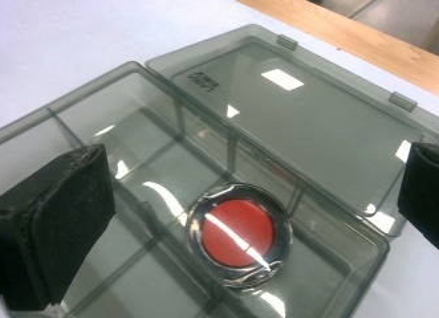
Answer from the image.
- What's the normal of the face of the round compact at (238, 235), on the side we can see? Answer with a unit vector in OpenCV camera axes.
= x=0.01, y=-0.60, z=-0.80
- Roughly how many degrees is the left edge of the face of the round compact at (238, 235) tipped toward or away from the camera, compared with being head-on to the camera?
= 4° toward the camera.
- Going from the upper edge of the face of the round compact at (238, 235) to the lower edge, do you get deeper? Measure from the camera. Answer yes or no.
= No.
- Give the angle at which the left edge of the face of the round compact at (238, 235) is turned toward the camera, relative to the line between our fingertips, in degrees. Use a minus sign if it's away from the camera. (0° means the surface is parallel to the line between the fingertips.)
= 2
